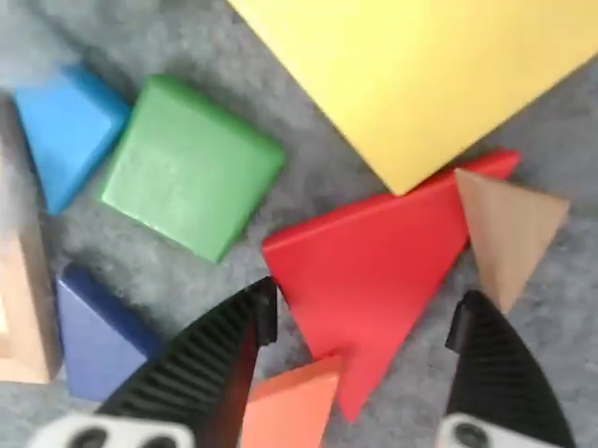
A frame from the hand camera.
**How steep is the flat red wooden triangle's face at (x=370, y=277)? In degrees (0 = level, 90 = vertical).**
1 degree

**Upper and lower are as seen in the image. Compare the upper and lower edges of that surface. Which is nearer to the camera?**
upper

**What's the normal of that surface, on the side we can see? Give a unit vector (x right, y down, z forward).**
x=-0.02, y=0.43, z=-0.90

